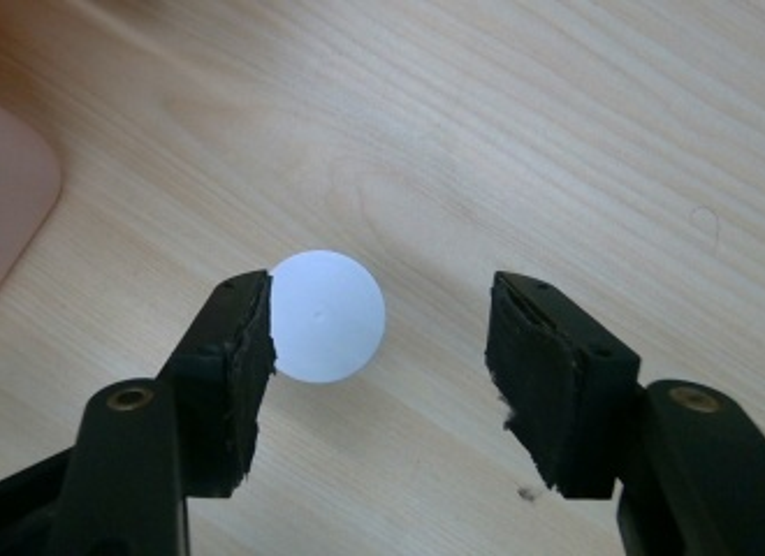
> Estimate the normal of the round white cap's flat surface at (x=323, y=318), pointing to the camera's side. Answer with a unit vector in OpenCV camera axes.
[0.08, -0.12, -0.99]
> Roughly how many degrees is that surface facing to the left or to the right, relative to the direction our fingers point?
left by 1 degree
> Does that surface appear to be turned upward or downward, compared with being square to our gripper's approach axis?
up
